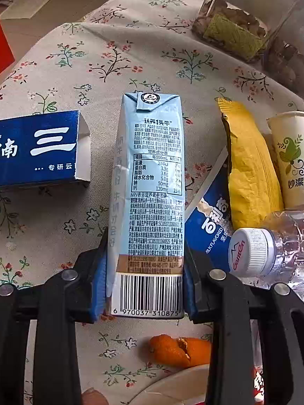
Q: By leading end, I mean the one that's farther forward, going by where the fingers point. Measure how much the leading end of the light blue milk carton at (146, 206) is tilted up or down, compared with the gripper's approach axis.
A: 59 deg up.
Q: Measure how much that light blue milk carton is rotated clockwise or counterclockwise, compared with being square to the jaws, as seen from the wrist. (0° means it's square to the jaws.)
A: 3 deg clockwise.
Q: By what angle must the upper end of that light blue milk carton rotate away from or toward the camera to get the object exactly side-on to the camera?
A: Turn it 12 deg toward the camera.
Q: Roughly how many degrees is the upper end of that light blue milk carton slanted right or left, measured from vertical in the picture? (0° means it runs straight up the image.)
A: 2 deg right.
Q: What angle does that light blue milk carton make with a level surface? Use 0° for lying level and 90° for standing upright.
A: 1 deg.
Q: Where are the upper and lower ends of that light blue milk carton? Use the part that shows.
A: (150, 92) and (142, 319)
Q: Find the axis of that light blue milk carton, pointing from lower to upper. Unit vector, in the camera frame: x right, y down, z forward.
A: x=0.03, y=-0.98, z=0.18
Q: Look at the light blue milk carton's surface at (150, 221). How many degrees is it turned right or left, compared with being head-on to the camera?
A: 2 deg right.
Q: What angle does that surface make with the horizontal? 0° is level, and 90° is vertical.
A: 8 deg.
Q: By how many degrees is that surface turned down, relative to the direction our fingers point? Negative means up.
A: -31
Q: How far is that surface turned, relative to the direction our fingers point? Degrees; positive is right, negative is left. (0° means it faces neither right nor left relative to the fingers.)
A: -1
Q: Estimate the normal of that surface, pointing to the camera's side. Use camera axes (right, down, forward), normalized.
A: x=0.03, y=-0.18, z=-0.98
